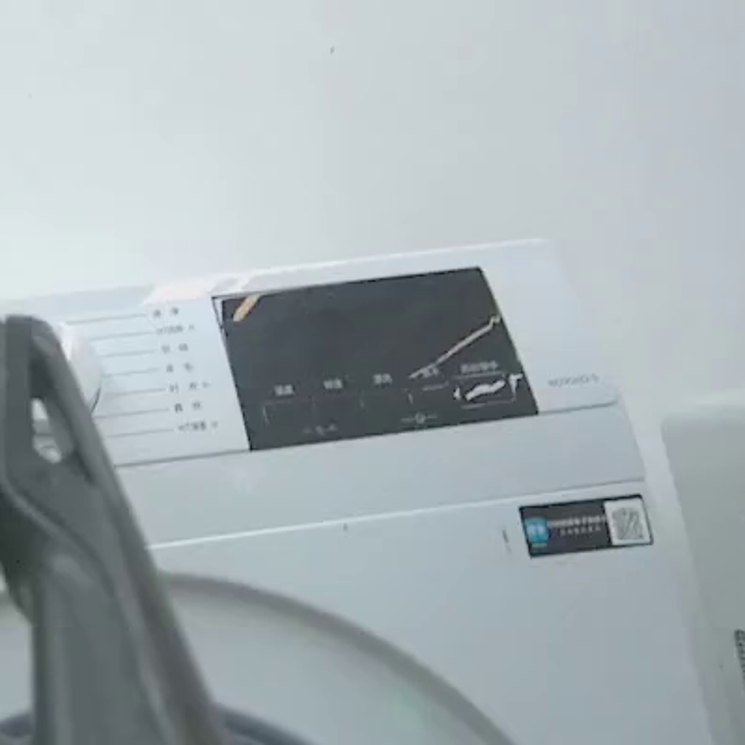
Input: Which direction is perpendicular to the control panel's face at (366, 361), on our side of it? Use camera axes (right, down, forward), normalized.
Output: (0.37, -0.29, -0.88)
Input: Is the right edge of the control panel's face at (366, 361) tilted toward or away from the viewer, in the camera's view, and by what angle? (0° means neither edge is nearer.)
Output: 23 degrees away
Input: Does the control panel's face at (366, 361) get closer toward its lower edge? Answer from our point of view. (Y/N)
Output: Y
